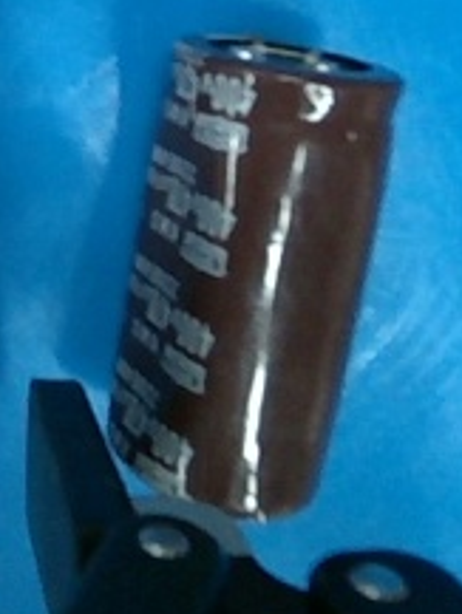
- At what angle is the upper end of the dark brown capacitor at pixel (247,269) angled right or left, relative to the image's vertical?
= Right by 9 degrees
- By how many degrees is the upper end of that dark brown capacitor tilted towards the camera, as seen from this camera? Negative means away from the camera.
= 20
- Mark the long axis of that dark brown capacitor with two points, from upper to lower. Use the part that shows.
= (283,43) and (207,506)
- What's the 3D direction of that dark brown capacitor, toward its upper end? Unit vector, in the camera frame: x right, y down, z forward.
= x=0.17, y=-0.92, z=-0.35
